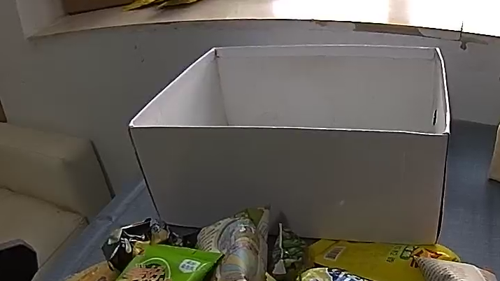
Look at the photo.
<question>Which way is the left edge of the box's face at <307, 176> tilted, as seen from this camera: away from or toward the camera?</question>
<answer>away</answer>
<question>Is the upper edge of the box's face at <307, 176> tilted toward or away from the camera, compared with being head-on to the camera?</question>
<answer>toward</answer>
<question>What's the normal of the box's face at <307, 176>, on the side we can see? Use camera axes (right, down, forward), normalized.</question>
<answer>[-0.32, 0.52, -0.79]</answer>
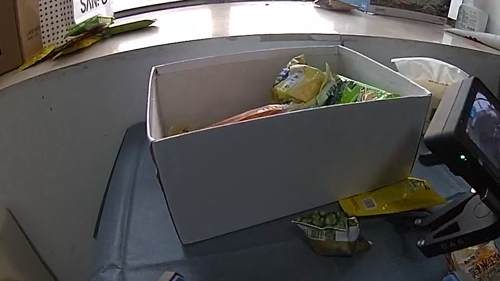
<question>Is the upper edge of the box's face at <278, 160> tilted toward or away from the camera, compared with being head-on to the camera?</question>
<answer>toward</answer>
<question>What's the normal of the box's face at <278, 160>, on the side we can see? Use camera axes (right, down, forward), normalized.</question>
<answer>[0.30, 0.48, -0.82]</answer>
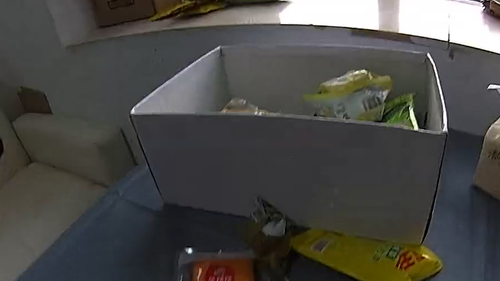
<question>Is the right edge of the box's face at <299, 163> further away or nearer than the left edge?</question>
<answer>nearer</answer>
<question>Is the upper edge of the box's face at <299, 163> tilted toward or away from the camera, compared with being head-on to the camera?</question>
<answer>toward</answer>
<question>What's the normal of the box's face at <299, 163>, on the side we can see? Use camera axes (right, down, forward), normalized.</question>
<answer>[-0.37, 0.52, -0.77]</answer>
